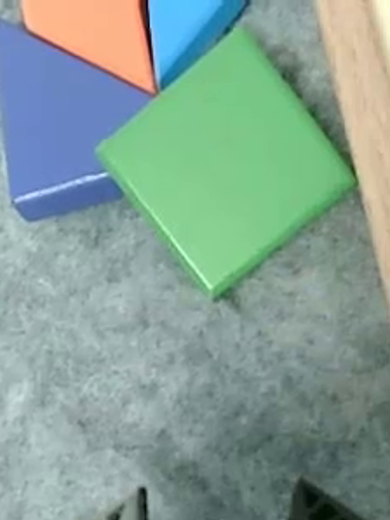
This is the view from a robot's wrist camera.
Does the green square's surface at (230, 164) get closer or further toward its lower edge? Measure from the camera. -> Closer
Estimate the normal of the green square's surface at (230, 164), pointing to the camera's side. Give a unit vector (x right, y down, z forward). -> x=-0.06, y=-0.22, z=-0.97
